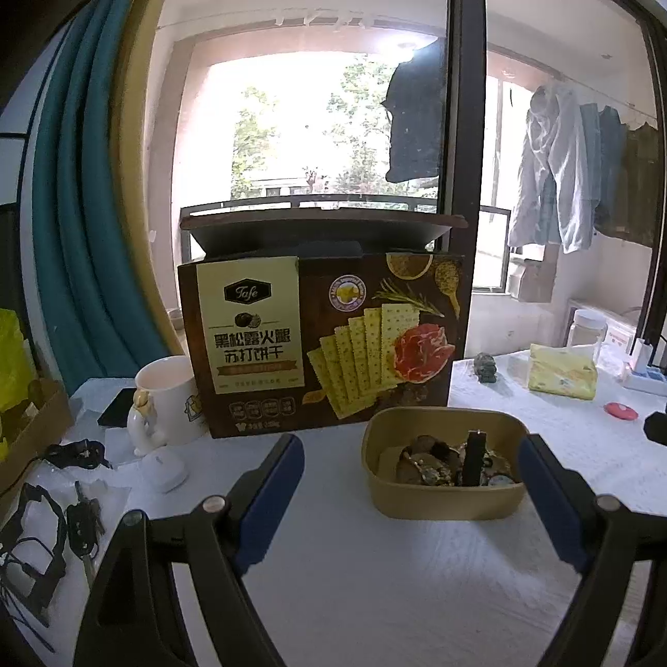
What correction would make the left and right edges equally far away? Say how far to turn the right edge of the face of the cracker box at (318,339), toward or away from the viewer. turn it 7° toward the viewer
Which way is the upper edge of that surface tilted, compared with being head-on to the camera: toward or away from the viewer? toward
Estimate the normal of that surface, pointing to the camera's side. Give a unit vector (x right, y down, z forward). [0.16, 0.35, -0.92]
